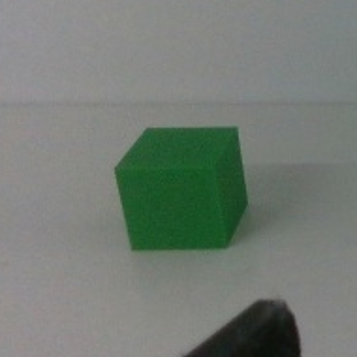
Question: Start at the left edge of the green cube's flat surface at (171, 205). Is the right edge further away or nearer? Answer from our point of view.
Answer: Nearer

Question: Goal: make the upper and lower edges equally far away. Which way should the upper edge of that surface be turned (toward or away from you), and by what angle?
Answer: Turn it 33 degrees away from me

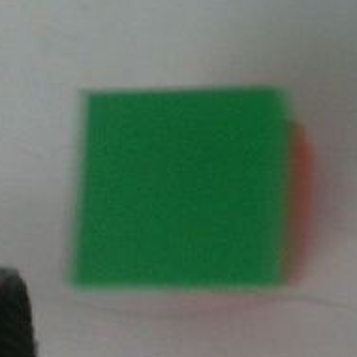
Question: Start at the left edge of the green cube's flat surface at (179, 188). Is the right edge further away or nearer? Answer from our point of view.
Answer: Nearer

